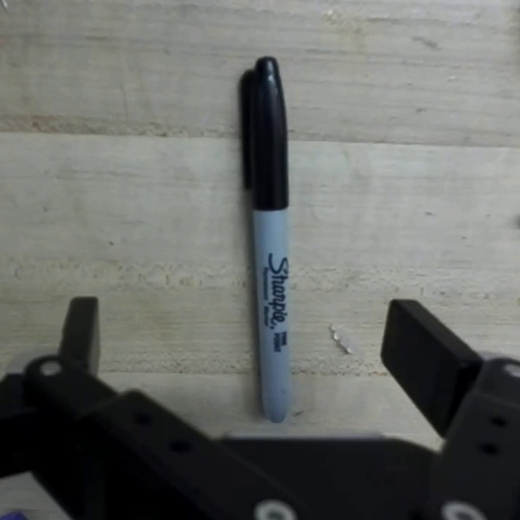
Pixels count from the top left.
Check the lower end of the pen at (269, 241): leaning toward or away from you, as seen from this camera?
away

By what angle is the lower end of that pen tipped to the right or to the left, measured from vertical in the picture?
3 degrees right

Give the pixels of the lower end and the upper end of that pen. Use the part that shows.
(278, 422) and (260, 57)

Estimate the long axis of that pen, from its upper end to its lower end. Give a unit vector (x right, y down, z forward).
x=0.05, y=0.97, z=0.25

